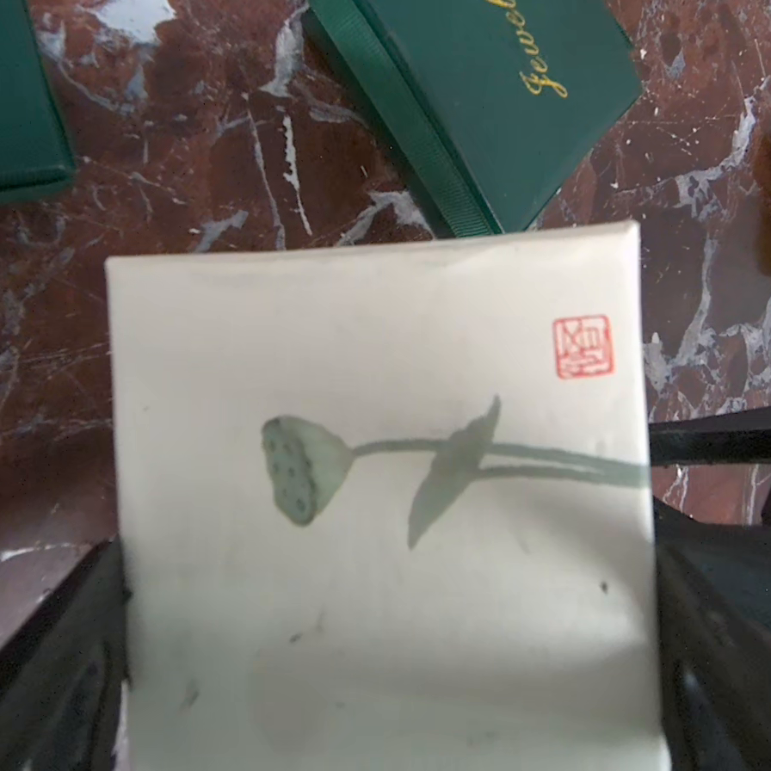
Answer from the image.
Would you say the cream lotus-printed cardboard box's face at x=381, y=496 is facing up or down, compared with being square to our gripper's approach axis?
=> up
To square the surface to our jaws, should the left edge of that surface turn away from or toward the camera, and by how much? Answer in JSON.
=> {"turn": "toward", "degrees": 2}
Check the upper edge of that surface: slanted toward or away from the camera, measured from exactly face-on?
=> toward
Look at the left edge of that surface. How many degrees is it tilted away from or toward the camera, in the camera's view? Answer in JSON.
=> {"direction": "away", "degrees": 4}
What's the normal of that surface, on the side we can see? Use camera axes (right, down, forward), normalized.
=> x=-0.07, y=0.18, z=-0.98
